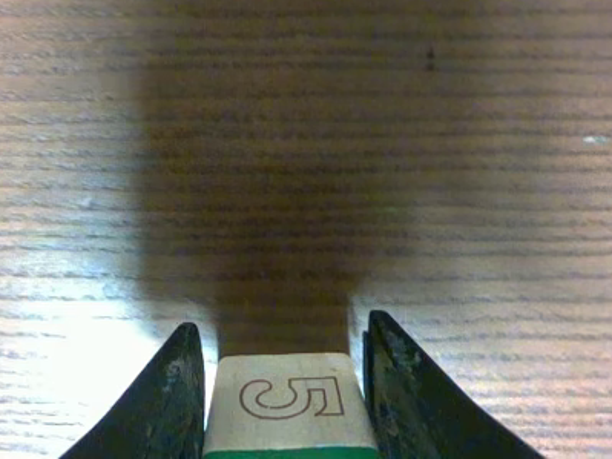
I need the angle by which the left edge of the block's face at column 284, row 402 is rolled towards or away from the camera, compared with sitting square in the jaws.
away from the camera by 1°
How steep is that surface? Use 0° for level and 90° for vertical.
89°
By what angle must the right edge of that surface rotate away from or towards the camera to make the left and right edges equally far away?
0°
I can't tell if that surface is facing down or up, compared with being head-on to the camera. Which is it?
up
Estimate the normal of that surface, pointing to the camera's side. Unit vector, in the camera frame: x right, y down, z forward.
x=0.01, y=-0.96, z=-0.28
